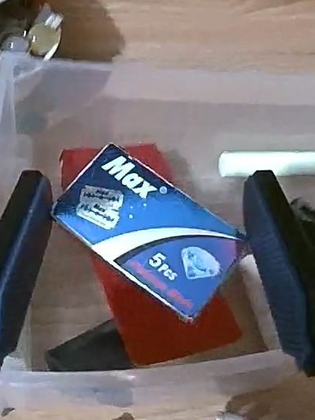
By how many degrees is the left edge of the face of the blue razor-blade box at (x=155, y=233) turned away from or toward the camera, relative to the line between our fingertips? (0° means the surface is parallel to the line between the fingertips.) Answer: 1° away from the camera
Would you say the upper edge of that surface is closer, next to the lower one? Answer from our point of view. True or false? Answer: false
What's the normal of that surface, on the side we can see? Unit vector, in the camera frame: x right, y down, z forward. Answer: (0.02, -0.30, -0.95)
